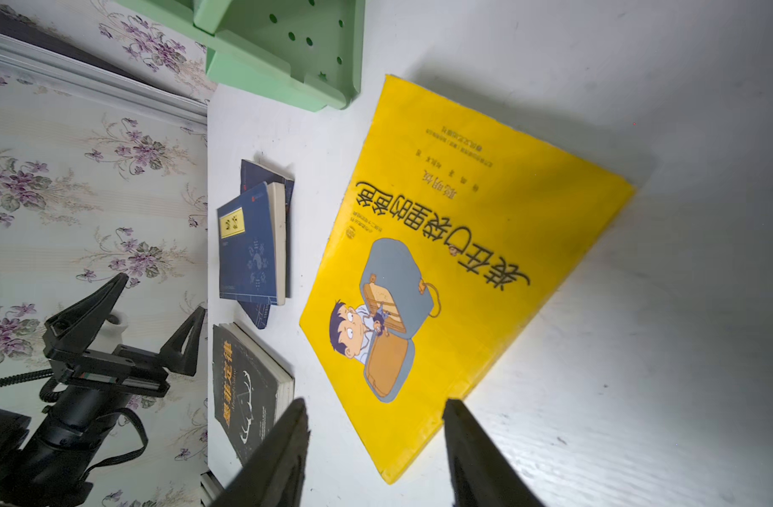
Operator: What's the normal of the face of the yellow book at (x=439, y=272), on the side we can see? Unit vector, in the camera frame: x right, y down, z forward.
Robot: x=-0.67, y=0.01, z=-0.74
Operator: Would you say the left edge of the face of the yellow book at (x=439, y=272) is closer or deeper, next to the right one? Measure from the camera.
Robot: deeper
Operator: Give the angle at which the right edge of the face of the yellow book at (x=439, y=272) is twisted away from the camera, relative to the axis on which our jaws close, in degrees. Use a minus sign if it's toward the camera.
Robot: -45
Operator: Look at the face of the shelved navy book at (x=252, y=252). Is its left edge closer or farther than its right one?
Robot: farther
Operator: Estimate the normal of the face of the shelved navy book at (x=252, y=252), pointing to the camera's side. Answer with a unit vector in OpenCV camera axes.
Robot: x=-0.68, y=0.04, z=-0.73
